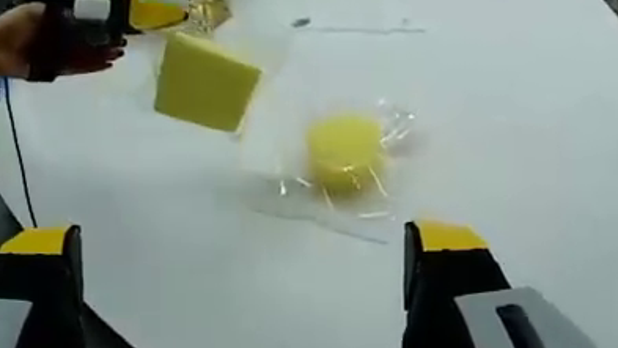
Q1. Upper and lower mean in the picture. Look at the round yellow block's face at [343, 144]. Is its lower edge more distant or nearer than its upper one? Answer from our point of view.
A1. nearer

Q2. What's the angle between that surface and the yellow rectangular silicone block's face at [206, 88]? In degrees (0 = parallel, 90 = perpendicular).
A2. 67 degrees

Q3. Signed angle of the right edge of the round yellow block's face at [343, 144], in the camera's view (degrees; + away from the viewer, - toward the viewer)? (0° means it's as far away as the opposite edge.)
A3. -10

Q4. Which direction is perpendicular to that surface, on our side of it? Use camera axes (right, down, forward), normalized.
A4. (-0.19, -0.58, -0.79)

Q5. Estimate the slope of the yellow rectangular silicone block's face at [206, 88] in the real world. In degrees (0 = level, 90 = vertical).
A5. 71 degrees

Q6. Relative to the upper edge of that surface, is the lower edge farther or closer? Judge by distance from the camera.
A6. farther

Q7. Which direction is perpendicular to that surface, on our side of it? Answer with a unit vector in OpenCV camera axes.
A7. (0.20, 0.45, -0.87)

